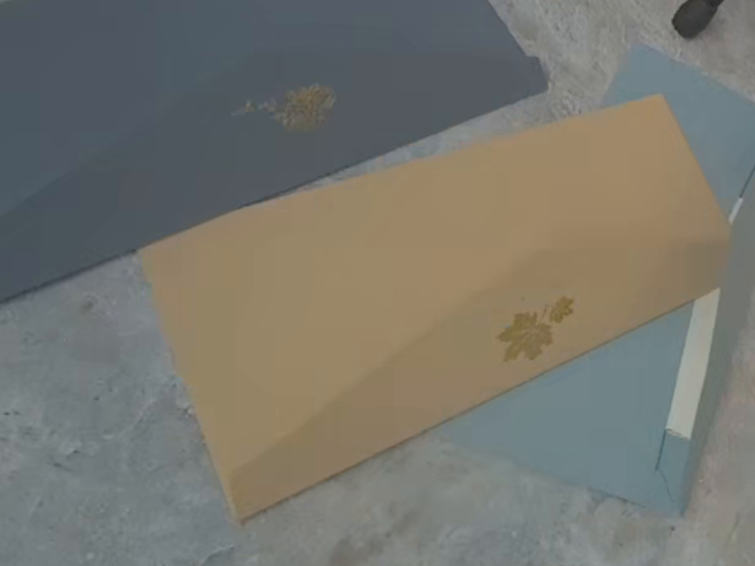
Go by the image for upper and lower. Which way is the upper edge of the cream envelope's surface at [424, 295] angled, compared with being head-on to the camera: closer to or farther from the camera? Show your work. Normal (right, down, forward): [0.06, -0.36, -0.93]
Result: farther from the camera
